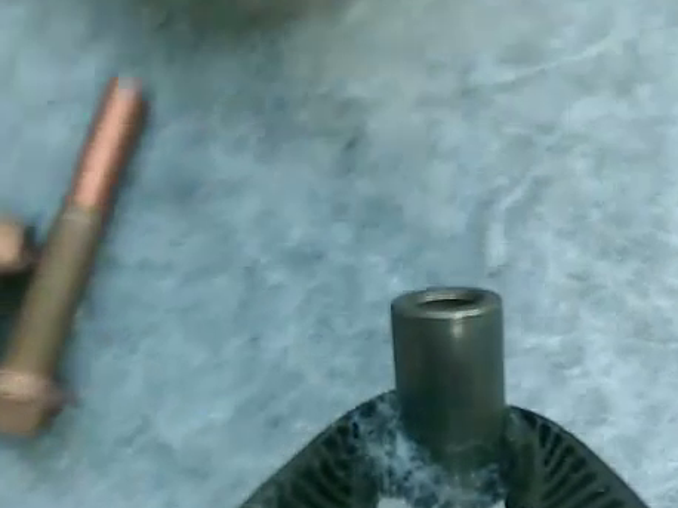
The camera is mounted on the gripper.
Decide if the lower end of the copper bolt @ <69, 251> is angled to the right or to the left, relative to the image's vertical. Left
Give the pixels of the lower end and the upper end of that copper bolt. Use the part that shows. <7, 432> and <129, 79>
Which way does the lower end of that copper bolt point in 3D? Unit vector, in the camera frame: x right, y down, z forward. x=-0.27, y=0.95, z=-0.16
